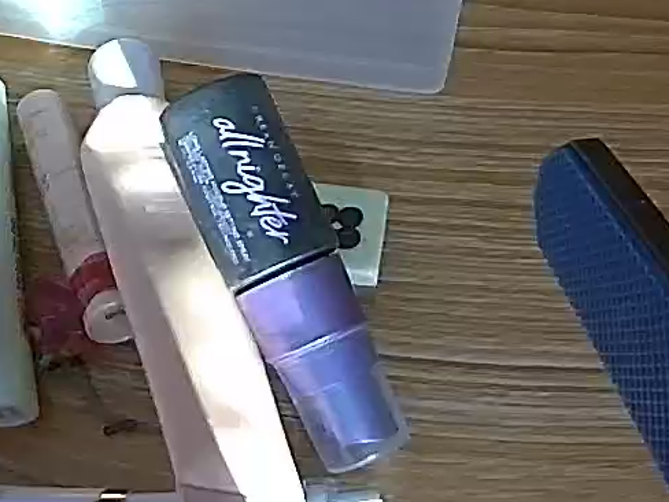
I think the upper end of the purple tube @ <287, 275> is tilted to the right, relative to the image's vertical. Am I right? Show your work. Ends: upper <202, 87>; lower <373, 461>
Result: no
